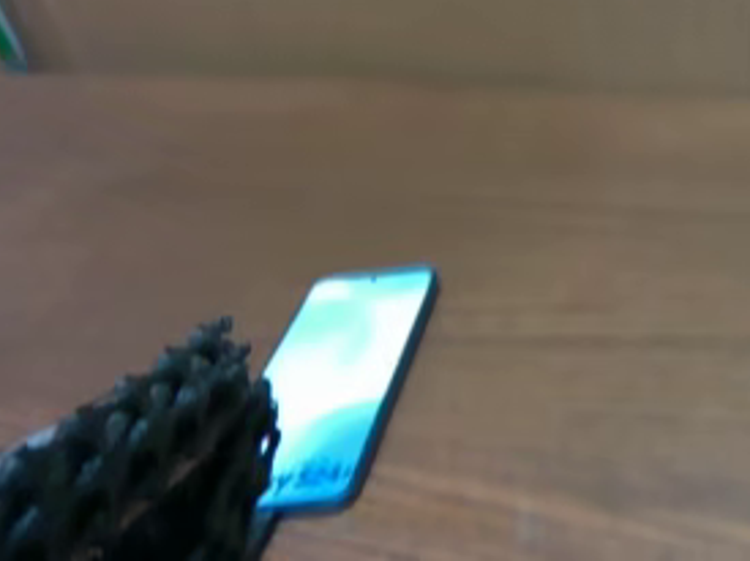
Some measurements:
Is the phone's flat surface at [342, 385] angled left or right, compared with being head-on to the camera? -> left
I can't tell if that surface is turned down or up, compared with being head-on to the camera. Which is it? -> up
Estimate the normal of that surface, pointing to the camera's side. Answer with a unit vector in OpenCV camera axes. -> [-0.29, -0.79, -0.54]
